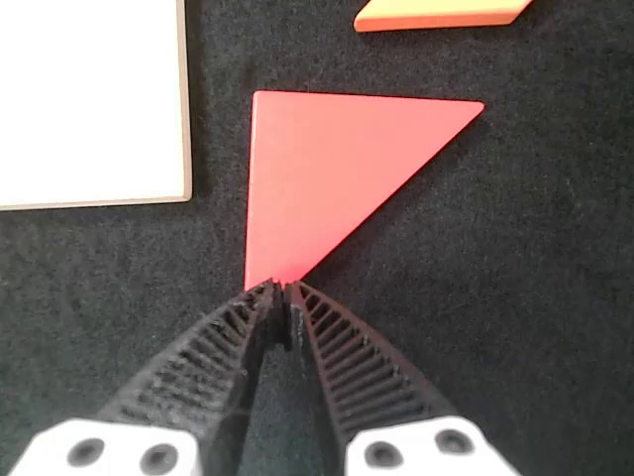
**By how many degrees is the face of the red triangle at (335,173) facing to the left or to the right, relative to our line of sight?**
to the right by 2 deg

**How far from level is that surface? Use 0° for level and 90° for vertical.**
1 deg

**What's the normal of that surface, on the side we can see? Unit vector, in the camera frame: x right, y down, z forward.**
(0.00, -0.02, -1.00)

